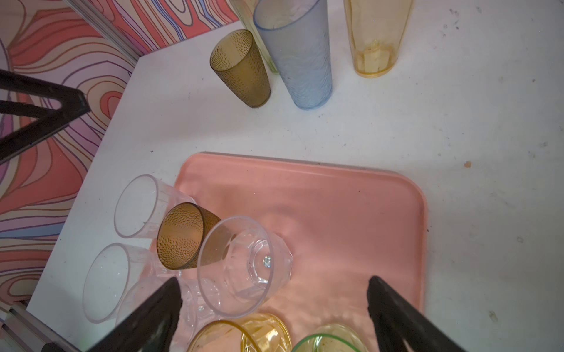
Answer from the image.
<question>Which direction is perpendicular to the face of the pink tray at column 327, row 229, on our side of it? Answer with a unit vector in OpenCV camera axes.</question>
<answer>x=-0.33, y=-0.36, z=-0.87</answer>
